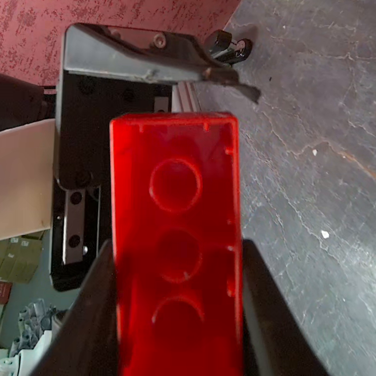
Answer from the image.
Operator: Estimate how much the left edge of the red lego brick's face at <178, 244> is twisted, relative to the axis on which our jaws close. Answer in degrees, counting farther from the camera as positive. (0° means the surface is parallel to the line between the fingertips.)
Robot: 1
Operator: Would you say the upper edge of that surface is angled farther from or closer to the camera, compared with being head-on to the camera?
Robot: closer
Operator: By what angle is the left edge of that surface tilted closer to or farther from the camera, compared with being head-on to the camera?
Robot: farther by 2 degrees
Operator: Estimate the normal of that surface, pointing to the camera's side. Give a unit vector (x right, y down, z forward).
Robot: (0.00, 0.24, -0.97)
